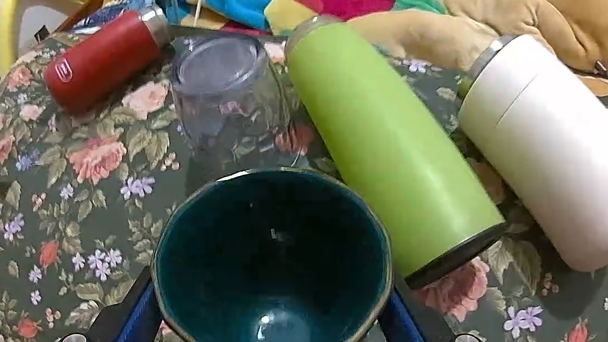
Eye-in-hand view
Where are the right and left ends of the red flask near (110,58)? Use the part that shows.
(167,18) and (56,101)
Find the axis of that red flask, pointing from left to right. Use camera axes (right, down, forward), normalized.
[0.75, -0.60, 0.26]
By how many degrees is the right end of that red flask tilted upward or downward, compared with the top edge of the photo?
upward by 37°
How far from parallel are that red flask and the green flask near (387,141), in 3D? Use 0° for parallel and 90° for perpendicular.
72°
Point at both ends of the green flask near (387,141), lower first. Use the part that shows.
(464,263) and (297,27)
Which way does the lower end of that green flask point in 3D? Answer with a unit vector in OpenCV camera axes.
[0.39, 0.75, -0.53]
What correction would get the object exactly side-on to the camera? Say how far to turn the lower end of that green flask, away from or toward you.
turn it away from me by 35°
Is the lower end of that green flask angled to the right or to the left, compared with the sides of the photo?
to the right
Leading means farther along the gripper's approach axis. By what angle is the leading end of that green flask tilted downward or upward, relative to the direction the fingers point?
upward by 40°
